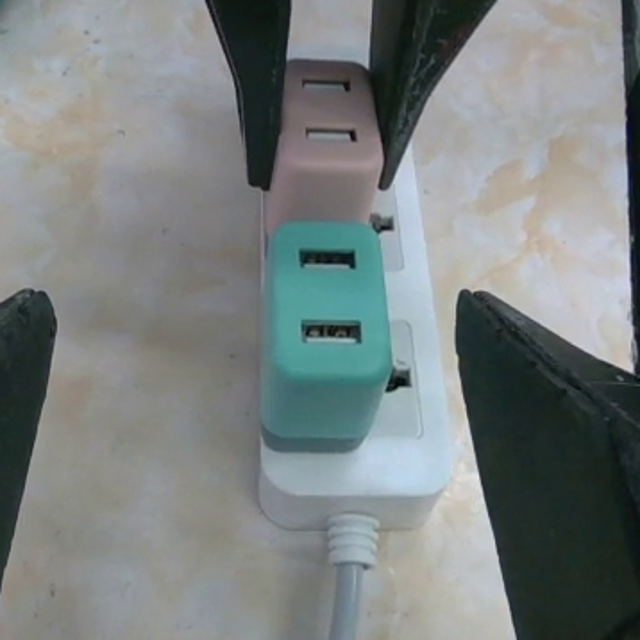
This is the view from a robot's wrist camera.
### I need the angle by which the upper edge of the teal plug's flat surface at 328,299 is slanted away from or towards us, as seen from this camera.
29° away

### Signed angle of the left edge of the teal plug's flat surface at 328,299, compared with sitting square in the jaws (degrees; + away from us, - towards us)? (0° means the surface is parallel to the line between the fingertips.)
-1

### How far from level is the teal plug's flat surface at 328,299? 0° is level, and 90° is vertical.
4°

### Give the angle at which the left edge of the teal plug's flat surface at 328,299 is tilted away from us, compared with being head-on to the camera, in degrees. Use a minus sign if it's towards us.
-7

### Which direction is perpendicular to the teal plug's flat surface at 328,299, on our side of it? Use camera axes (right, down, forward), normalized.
(0.10, -0.46, -0.88)

